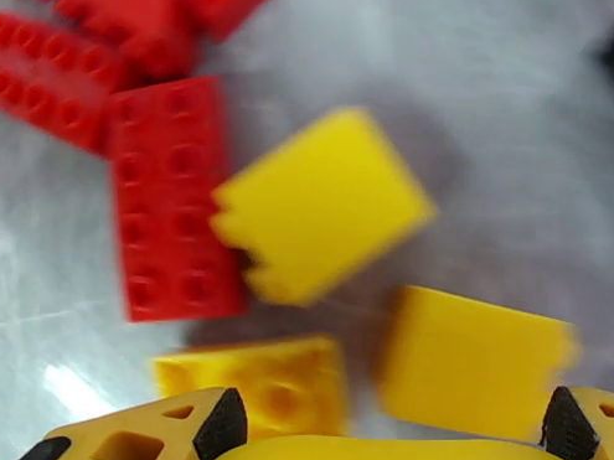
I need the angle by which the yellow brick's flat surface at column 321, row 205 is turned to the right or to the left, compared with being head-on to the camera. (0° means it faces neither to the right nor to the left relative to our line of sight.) left by 4°
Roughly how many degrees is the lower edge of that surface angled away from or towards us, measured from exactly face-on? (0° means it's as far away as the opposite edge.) towards by 6°
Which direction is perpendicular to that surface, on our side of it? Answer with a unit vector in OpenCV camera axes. (-0.09, -0.06, -0.99)
